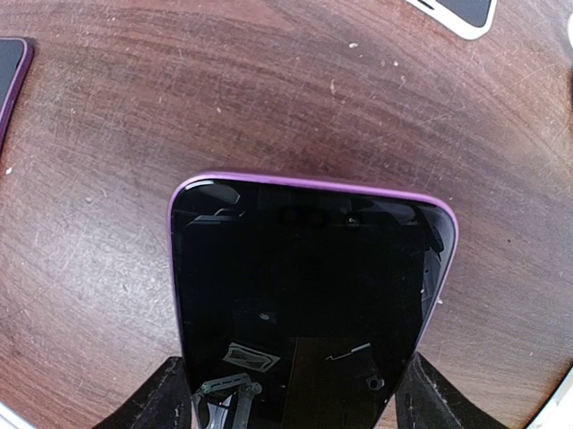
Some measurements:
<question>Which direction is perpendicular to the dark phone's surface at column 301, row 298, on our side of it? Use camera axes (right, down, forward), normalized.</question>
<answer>[-0.01, 0.18, -0.98]</answer>
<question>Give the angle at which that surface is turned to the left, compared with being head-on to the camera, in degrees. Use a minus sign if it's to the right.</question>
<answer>-3</answer>
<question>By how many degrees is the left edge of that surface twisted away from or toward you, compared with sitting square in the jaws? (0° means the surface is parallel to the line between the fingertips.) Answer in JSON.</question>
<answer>{"direction": "toward", "degrees": 1}</answer>
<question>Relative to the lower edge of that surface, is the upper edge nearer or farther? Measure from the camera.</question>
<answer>Nearer</answer>
